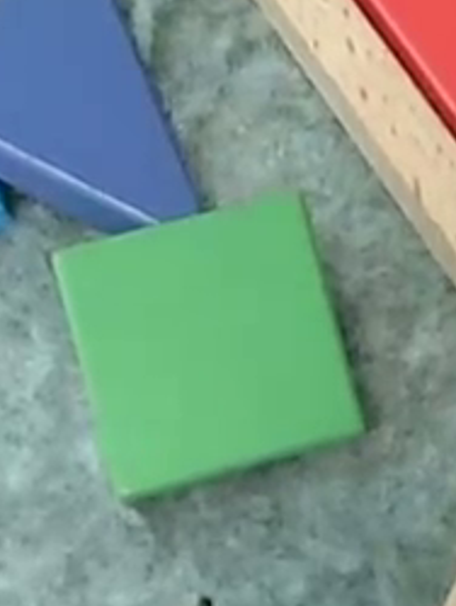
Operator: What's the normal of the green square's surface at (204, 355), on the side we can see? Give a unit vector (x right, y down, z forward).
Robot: (-0.05, -0.25, -0.97)
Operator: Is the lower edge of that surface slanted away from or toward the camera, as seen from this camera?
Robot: toward
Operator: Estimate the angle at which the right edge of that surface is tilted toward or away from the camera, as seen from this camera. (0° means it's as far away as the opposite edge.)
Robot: toward by 4 degrees
